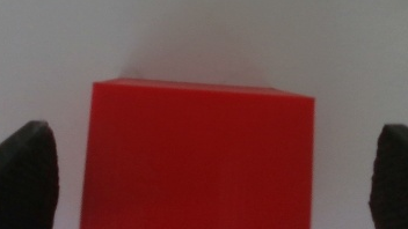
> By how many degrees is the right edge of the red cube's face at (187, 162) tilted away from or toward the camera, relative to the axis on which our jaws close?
away from the camera by 4°
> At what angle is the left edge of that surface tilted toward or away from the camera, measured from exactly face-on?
toward the camera by 4°
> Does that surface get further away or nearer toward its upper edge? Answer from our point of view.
nearer
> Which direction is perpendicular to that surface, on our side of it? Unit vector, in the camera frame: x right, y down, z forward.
(0.10, 0.10, -0.99)
